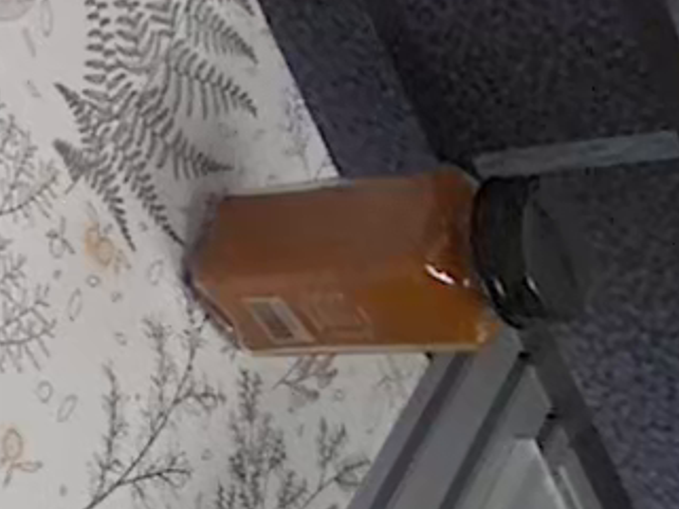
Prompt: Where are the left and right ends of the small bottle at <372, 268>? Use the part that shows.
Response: <191, 282> and <574, 252>

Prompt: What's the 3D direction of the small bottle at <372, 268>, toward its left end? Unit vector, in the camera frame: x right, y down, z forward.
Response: x=-0.88, y=0.11, z=0.47

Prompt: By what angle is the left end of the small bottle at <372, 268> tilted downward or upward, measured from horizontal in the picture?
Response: 4° down

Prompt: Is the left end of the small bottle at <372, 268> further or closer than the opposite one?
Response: Further

